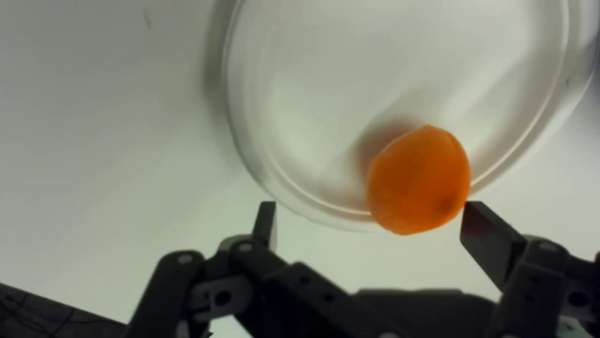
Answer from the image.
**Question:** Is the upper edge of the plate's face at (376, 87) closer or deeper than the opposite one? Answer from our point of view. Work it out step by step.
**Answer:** Normal (right, down, forward): (0.11, 0.53, -0.84)
Result: Closer

